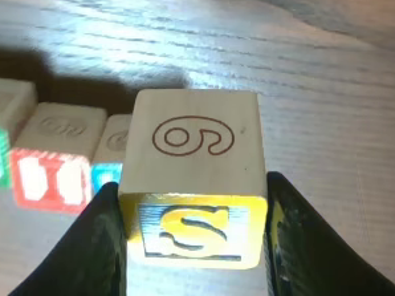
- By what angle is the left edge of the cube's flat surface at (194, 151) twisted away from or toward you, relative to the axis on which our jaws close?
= 2° away.
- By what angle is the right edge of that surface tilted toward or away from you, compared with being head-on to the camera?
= 1° toward.
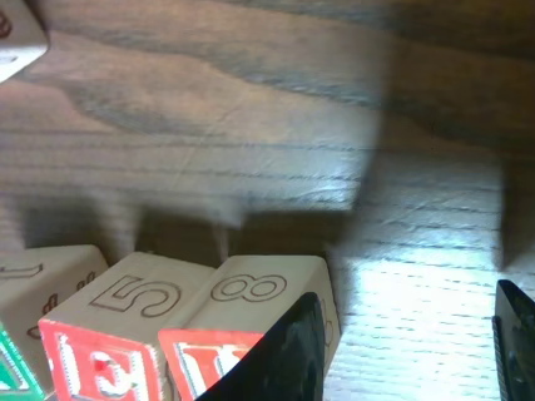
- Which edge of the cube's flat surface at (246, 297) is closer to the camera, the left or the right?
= Right.
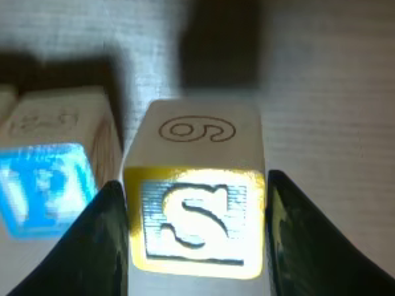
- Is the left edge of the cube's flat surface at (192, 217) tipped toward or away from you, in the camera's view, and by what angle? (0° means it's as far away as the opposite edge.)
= 7° away.
